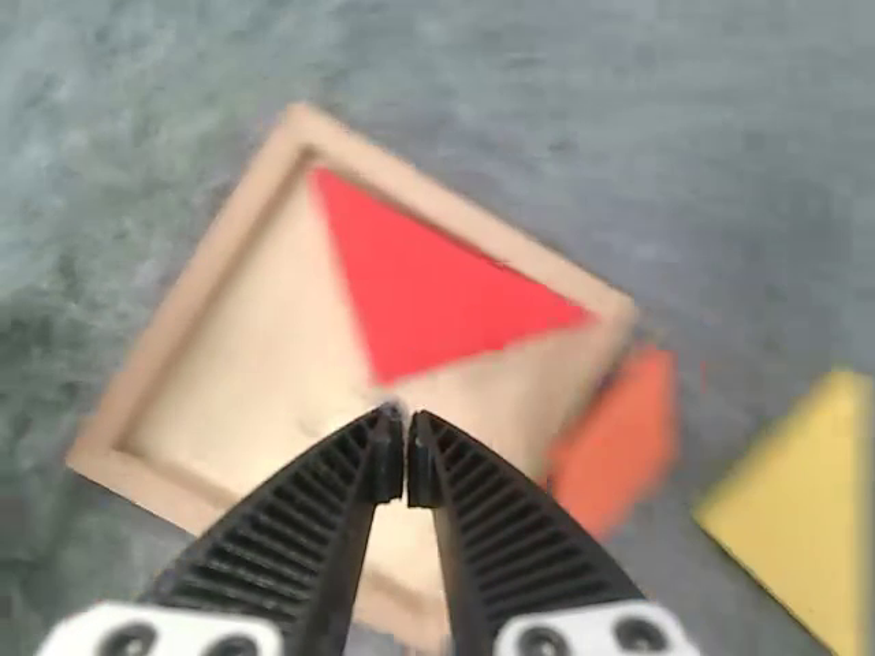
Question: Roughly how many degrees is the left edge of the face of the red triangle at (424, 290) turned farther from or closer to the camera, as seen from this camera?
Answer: 2 degrees closer to the camera

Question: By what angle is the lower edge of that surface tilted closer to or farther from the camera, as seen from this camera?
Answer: 5 degrees closer to the camera

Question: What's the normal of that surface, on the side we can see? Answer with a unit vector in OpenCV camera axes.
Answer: (0.05, -0.02, -1.00)

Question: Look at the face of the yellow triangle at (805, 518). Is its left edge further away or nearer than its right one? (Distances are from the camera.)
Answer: Nearer

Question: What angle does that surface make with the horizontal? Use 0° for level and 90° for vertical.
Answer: 1 degree

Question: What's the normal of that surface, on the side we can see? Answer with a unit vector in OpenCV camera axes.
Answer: (0.10, -0.06, -0.99)

